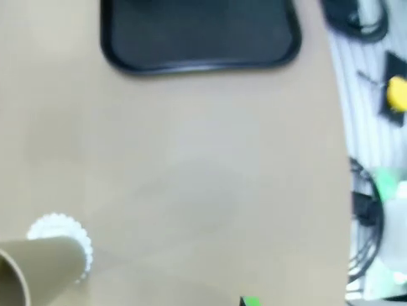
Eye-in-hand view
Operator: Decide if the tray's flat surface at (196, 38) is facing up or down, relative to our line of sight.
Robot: Up.
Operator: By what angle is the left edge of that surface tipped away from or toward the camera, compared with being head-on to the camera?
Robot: Away from the camera by 1 degree.
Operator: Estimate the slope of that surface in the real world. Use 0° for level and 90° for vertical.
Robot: 1 degree.
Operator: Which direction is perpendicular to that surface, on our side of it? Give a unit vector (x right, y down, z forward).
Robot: [0.01, -0.14, -0.99]
